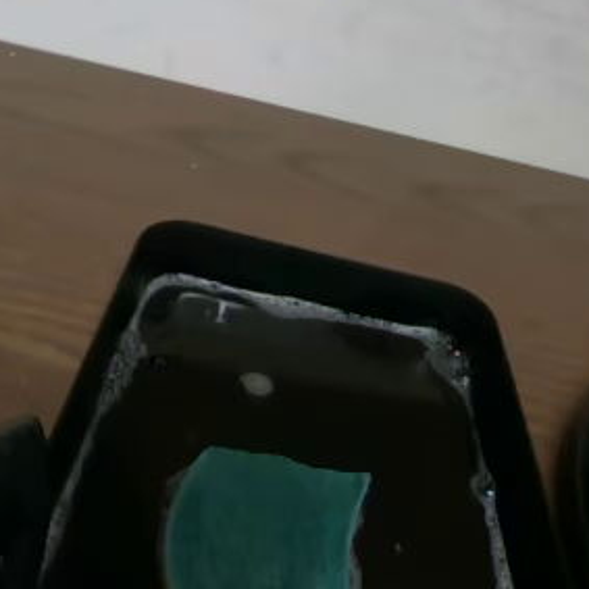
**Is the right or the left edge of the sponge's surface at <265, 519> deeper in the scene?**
The right edge

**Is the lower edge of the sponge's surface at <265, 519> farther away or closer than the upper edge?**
Closer

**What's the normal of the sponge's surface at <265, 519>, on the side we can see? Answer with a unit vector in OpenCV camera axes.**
[0.25, -0.75, -0.61]

